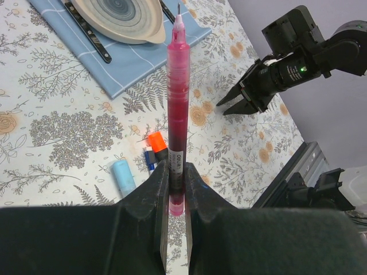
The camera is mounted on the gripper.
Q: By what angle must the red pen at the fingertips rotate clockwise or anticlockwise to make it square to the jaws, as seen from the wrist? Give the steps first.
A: Ends: upper (179,4); lower (176,215)
Axis, lower to upper (right, down, forward): (0.03, -0.81, -0.59)
Fingers: (-0.01, -0.76, 0.65)
Result: Turn it 1° anticlockwise
